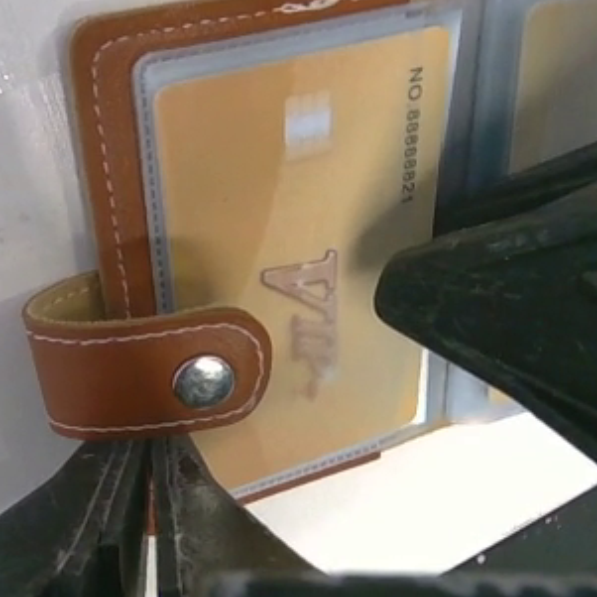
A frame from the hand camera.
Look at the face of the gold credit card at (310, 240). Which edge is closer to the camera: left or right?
The left edge.
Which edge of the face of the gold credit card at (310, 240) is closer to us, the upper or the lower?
The upper edge.
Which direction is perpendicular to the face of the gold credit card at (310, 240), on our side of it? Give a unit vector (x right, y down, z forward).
x=0.48, y=0.42, z=-0.77
